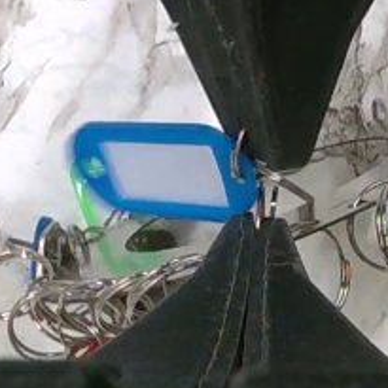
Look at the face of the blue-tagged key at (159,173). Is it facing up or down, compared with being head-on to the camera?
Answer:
down
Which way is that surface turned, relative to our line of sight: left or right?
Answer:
left
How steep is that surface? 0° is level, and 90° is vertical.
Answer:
59 degrees
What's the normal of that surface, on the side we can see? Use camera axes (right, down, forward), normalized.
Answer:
(-0.55, 0.56, -0.62)
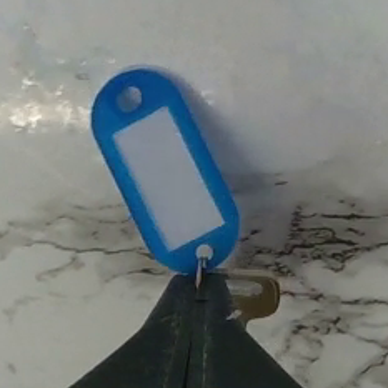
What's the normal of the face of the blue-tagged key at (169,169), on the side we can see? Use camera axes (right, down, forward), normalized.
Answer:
(-0.11, 0.01, -0.99)
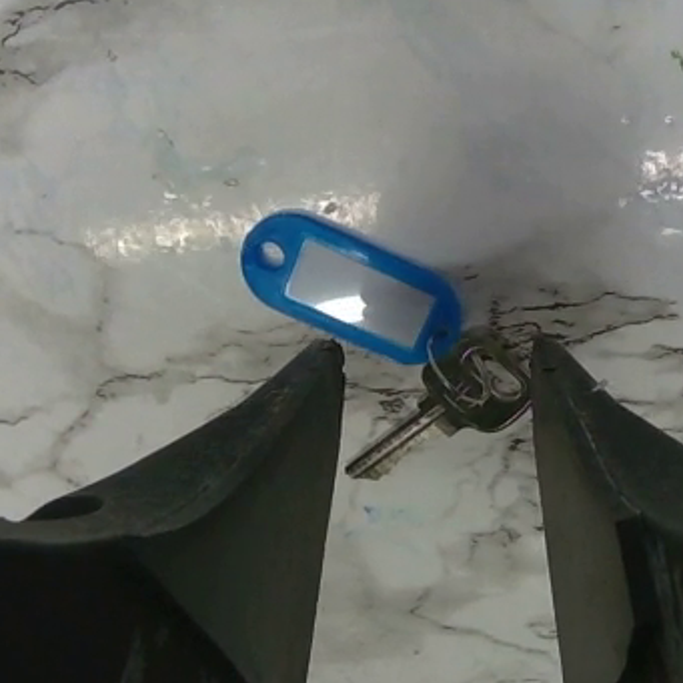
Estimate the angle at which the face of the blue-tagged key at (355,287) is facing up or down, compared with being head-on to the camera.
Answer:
down by 24 degrees
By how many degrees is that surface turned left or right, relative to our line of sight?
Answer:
left by 15 degrees
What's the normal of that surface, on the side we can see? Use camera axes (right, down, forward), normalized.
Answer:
(-0.25, 0.46, -0.86)
